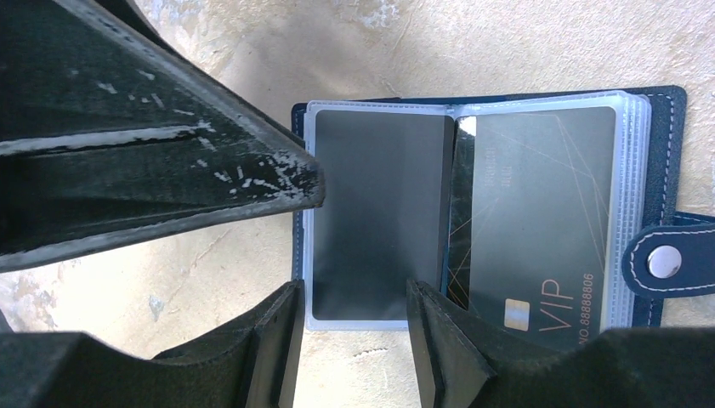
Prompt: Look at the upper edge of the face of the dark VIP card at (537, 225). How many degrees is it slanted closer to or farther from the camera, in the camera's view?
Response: 5° closer.

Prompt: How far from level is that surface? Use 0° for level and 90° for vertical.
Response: 3°.

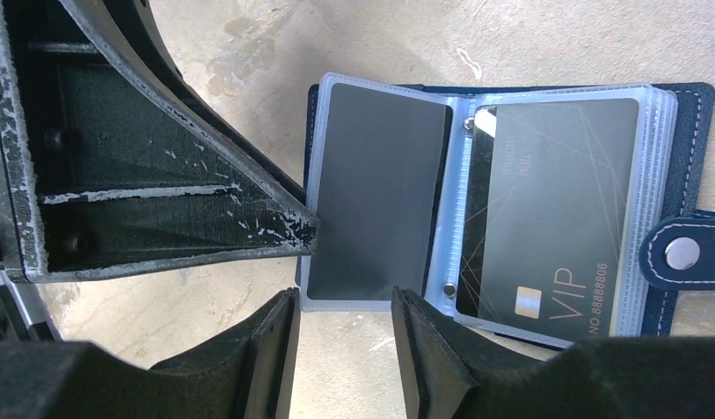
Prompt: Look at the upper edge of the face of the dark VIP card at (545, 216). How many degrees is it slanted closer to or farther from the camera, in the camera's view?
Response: 1° closer.

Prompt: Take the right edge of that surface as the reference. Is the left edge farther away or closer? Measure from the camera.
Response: Farther away.

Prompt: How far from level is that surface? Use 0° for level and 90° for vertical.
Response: 6°.

